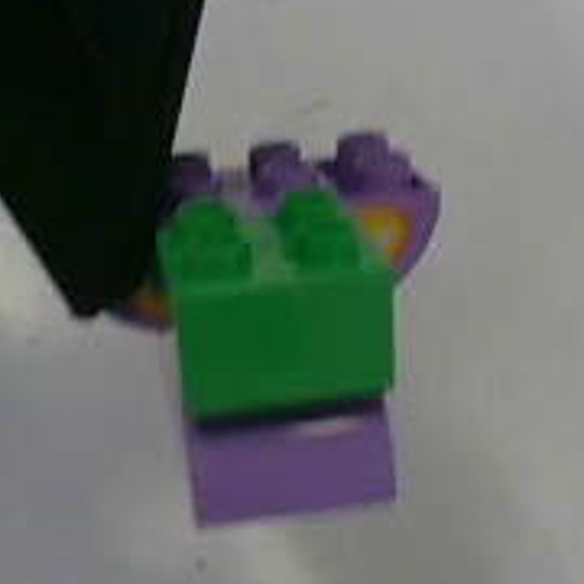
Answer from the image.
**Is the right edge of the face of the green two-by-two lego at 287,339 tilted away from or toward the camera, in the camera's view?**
away

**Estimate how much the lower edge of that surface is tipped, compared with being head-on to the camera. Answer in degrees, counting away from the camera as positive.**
21

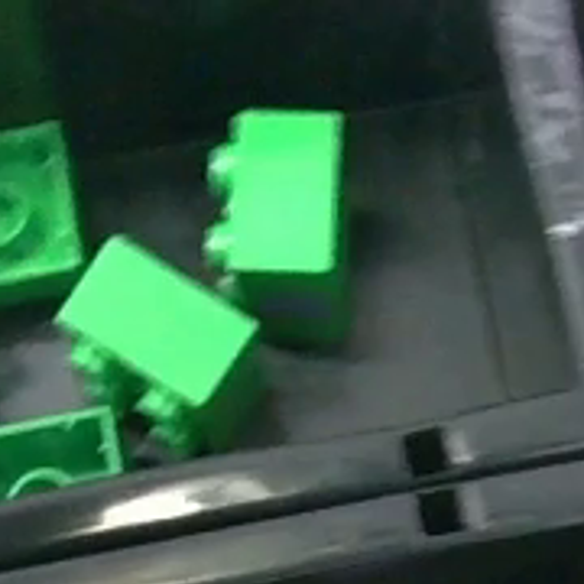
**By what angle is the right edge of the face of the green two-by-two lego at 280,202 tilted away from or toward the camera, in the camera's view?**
4° toward

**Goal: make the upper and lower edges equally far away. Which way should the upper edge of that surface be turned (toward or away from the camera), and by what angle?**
turn it 31° toward the camera

